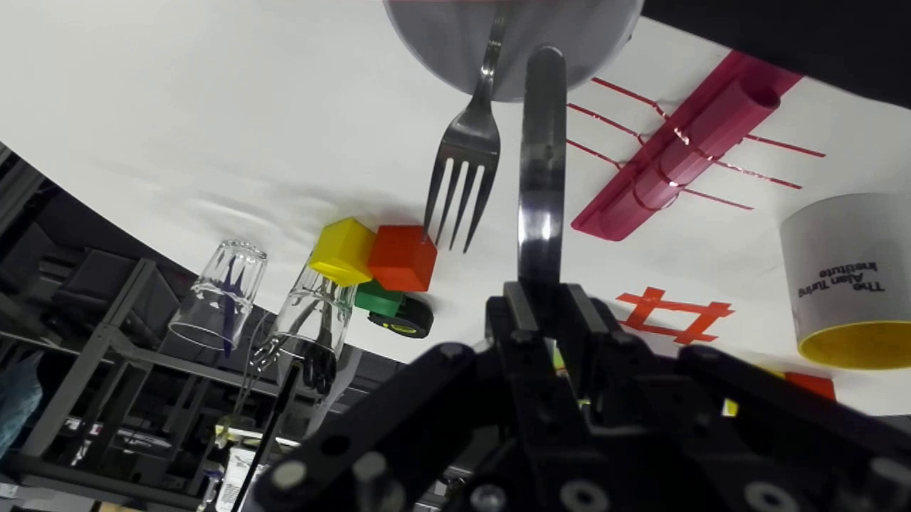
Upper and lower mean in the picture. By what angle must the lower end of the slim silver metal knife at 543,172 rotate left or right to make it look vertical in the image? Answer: Turn it right by 2°
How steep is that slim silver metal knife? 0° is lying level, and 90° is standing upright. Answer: 54°
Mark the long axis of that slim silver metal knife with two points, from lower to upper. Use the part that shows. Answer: 538,288 and 547,46
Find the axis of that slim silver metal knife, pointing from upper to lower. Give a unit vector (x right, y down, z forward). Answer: x=-0.02, y=1.00, z=0.07
